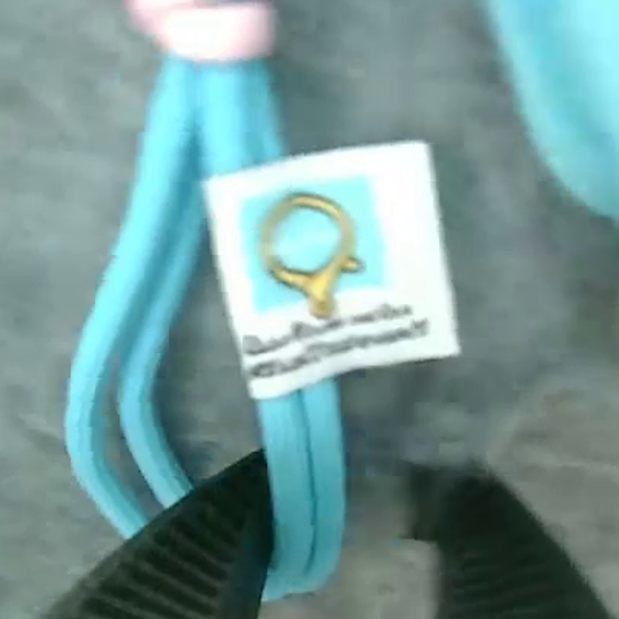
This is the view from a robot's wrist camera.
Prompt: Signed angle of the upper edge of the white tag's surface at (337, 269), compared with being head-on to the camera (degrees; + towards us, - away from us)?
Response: 16

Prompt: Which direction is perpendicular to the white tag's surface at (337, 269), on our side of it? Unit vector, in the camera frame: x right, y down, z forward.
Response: (0.06, 0.33, -0.94)

